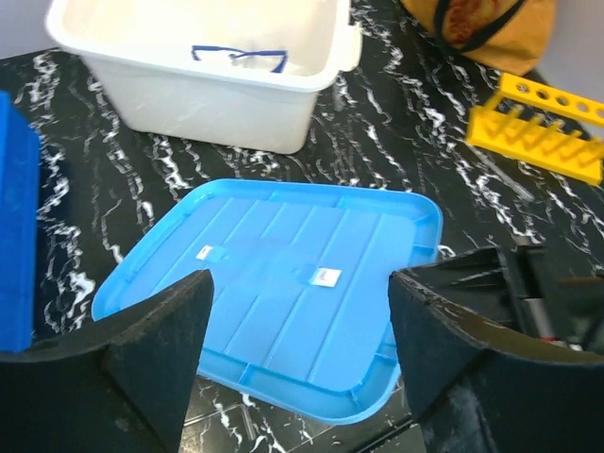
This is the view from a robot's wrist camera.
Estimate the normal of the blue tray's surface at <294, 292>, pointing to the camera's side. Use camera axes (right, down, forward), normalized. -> (-0.26, -0.71, -0.66)
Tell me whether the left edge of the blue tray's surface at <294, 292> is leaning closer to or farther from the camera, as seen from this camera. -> Farther
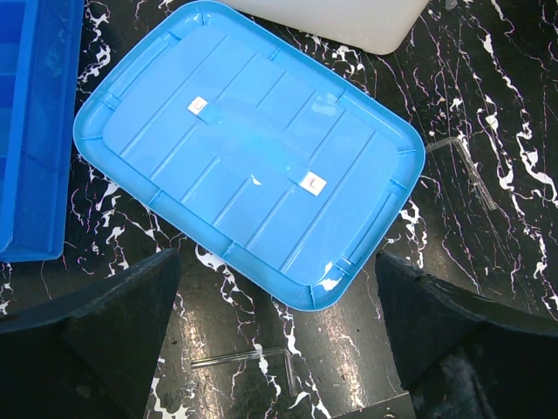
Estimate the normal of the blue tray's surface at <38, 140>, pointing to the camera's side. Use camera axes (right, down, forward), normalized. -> (0.99, -0.05, 0.10)
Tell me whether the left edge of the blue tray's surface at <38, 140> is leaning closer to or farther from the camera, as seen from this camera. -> Closer
